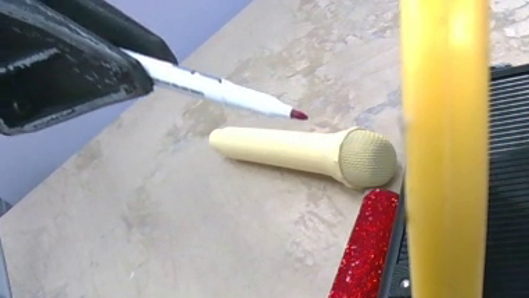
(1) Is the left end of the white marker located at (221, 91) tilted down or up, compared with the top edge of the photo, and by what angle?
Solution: 18 deg up
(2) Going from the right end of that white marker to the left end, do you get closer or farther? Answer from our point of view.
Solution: farther
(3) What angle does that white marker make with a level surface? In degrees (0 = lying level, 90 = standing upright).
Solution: 23 deg
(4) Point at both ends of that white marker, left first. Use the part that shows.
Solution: (122, 60) and (306, 118)
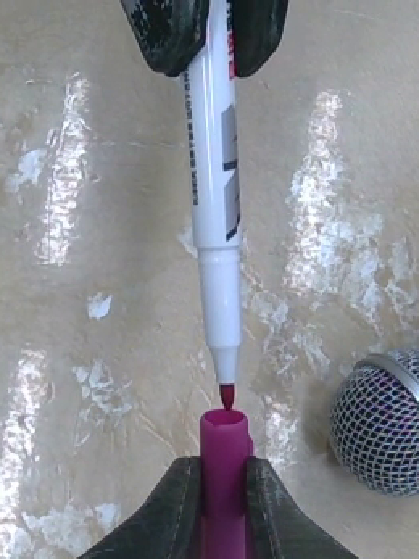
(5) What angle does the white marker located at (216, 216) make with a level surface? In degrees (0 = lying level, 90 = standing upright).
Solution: 21 deg
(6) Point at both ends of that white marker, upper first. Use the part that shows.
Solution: (204, 1) and (227, 402)
